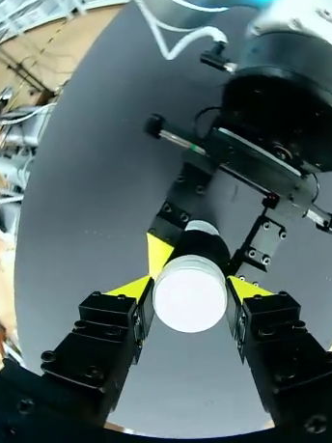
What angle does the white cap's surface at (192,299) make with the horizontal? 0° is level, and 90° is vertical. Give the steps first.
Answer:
Normal (right, down, forward): (-0.15, 0.01, -0.99)
Up: (-0.19, 0.02, -0.98)
Result: 2°.
